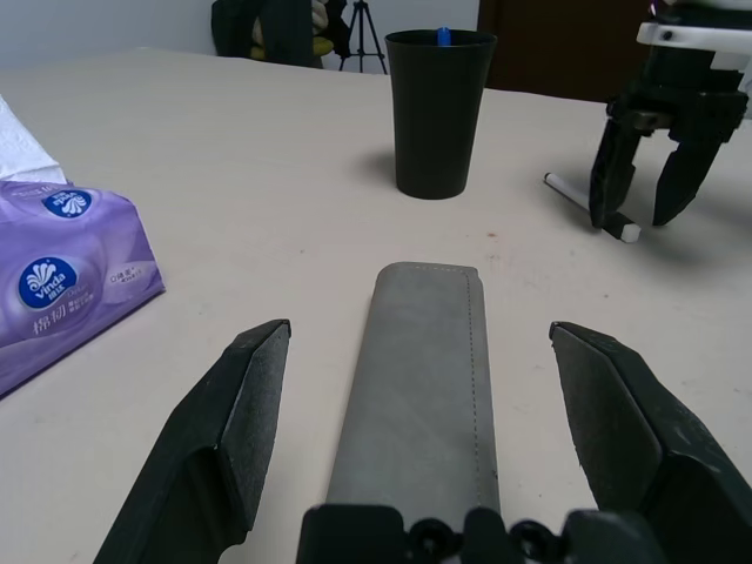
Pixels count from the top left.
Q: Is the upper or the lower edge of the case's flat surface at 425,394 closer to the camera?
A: lower
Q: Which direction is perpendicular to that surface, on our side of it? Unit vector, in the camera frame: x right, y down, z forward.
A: (-0.02, -0.80, -0.60)
